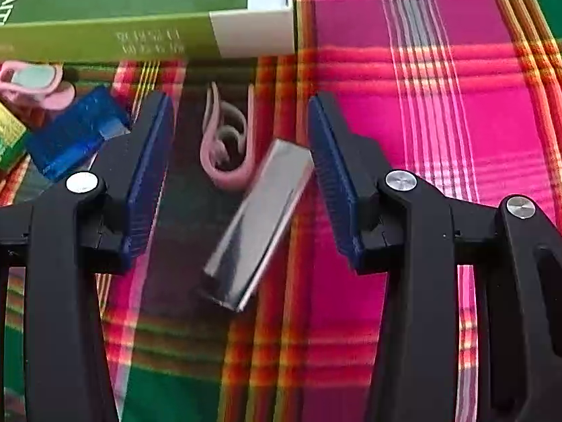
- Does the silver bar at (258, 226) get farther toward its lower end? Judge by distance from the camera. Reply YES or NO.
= NO
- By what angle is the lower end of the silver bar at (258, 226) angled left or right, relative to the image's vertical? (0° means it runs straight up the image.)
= 26 deg left
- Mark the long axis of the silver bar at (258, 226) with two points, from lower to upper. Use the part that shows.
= (216, 305) and (297, 143)
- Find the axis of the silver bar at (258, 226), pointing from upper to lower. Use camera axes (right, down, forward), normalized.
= x=-0.39, y=0.90, z=-0.21
